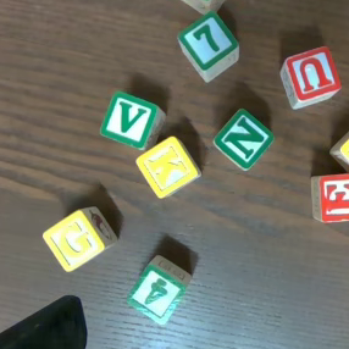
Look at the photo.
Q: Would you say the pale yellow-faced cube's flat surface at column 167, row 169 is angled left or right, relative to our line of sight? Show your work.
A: Normal (right, down, forward): x=-0.14, y=0.01, z=-0.99
Result: Left
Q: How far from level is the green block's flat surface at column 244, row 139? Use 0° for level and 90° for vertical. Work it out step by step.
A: Normal (right, down, forward): x=-0.16, y=-0.03, z=-0.99
Up: x=-0.15, y=-0.01, z=-0.99
Result: 1°
